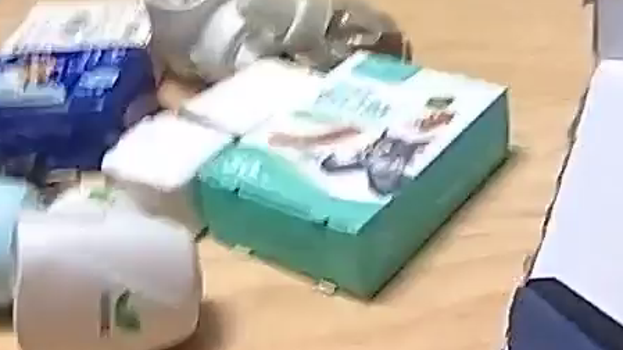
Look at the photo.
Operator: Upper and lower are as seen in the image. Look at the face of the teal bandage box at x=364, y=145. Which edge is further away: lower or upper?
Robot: the upper edge
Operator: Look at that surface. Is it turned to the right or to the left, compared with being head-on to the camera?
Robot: to the left
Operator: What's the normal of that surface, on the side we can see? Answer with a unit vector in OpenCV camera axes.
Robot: (-0.13, -0.81, -0.57)
